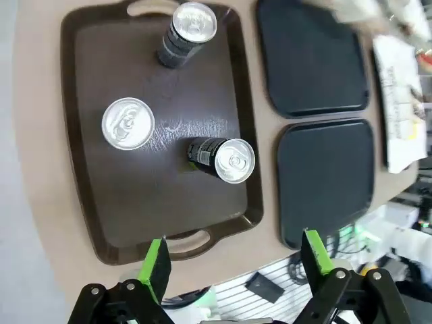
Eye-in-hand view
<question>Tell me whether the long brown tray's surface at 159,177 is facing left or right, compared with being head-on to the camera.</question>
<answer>right</answer>
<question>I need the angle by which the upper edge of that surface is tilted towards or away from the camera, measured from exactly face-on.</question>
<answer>towards the camera by 10 deg</answer>
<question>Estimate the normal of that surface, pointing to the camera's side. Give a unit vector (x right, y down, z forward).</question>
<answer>[0.38, 0.11, -0.92]</answer>
